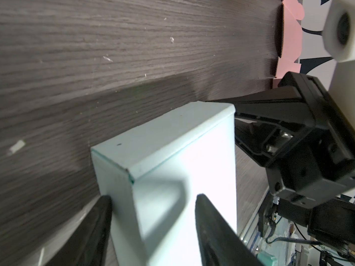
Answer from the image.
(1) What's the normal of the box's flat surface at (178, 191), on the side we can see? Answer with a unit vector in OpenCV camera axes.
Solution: x=0.76, y=0.16, z=-0.63
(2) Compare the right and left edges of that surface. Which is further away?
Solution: right
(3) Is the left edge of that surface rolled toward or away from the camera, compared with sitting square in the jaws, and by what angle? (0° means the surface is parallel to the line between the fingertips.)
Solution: 40° toward
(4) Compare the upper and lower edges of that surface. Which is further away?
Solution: lower
